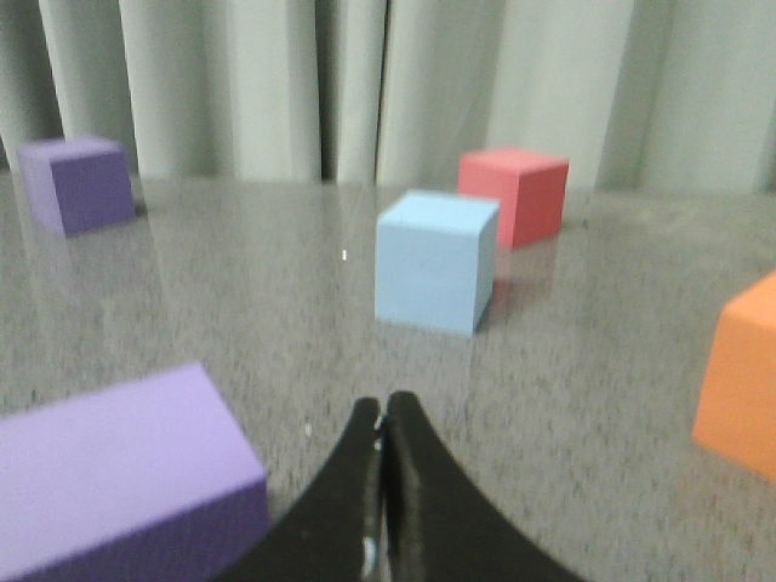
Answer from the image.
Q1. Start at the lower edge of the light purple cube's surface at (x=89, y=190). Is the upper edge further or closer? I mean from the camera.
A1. Closer.

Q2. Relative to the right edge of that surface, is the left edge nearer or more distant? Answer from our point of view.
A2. Nearer.

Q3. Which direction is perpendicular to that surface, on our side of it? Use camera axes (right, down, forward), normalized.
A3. x=0.78, y=0.26, z=-0.57

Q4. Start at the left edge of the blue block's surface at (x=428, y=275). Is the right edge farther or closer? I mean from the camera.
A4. Closer.

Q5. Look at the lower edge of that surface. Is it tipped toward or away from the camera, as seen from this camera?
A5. Away.

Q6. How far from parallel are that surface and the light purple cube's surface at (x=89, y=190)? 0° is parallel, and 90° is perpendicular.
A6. 71°.

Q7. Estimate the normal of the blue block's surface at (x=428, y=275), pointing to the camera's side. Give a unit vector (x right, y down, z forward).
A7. x=-0.34, y=0.38, z=-0.86

